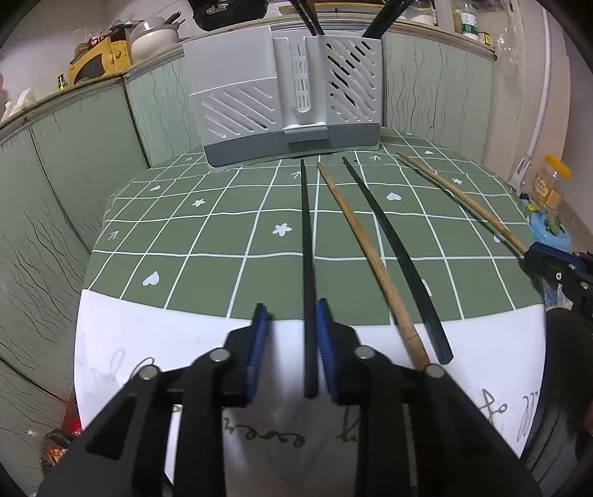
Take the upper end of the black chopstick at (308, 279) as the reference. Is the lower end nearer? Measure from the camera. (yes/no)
yes

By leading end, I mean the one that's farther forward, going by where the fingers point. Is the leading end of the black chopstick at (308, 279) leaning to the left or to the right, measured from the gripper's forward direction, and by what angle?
2° to the right

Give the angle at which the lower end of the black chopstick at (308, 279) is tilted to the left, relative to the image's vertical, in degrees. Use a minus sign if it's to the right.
-2

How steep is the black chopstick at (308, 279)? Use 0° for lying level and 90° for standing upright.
1°

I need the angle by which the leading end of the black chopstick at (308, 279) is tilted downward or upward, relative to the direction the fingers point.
29° upward

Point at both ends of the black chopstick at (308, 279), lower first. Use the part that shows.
(311, 398) and (302, 159)

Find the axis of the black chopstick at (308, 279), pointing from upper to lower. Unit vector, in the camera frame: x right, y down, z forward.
[-0.01, 0.68, -0.73]

